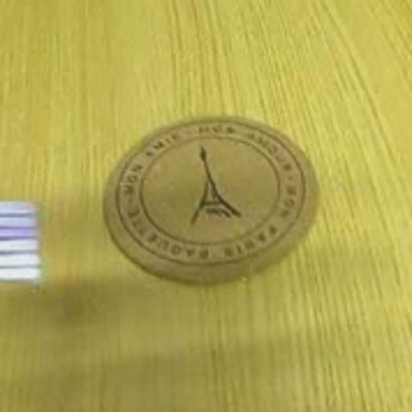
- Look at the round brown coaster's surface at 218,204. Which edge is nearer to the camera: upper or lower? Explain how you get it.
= Normal (right, down, forward): [-0.09, -0.56, -0.82]
Result: Lower.
